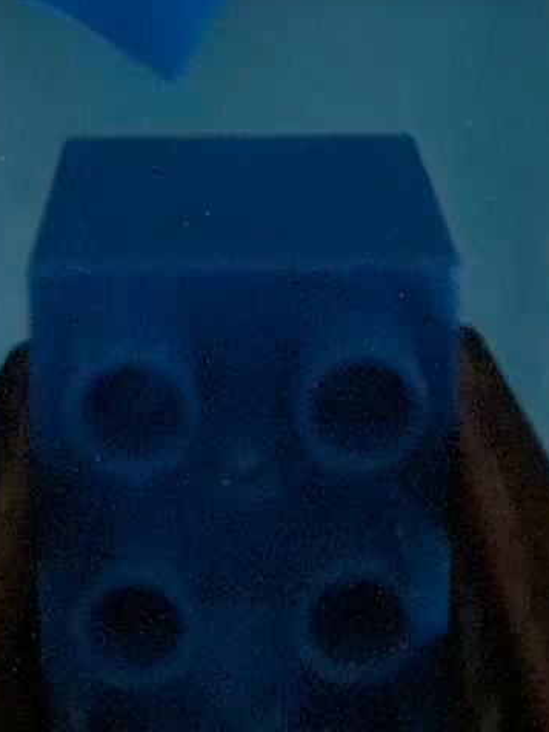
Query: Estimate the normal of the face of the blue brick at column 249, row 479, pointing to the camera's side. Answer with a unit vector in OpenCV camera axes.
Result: x=0.09, y=0.44, z=-0.89
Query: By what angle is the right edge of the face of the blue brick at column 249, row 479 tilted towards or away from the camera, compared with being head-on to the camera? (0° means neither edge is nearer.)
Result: Away by 4°.
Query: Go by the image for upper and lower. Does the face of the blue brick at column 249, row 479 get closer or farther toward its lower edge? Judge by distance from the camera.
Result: Farther.
